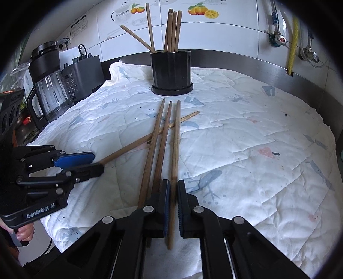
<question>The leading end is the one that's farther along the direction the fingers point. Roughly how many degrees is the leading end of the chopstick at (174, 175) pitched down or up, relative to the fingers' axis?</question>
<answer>up by 30 degrees</answer>
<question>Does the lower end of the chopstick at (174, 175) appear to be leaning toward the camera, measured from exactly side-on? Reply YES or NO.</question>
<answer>YES</answer>
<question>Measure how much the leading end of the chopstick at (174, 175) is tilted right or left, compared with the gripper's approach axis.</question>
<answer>right by 4 degrees</answer>
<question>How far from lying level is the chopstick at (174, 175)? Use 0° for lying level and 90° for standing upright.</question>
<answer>1 degree</answer>
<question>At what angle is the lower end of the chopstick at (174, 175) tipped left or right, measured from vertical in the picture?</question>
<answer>left by 3 degrees</answer>
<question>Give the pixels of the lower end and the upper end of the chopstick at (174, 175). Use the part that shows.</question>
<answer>(169, 249) and (178, 100)</answer>
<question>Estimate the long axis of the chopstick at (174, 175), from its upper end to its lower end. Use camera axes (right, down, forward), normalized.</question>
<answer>(-0.06, 0.66, -0.75)</answer>
